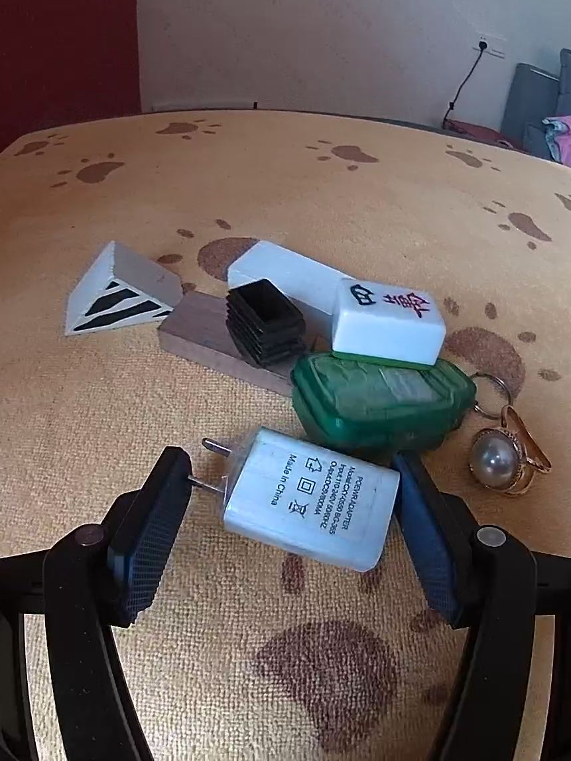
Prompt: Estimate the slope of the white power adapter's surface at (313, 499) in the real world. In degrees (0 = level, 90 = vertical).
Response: 5 degrees.

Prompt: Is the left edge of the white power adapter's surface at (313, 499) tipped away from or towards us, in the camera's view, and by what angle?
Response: Towards by 6 degrees.

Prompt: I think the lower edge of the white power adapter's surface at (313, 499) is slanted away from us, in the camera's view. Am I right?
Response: No.

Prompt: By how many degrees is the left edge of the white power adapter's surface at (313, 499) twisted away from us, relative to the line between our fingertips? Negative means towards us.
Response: -2

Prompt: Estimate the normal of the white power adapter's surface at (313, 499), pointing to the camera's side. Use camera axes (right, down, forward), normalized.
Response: [0.04, -0.54, -0.84]

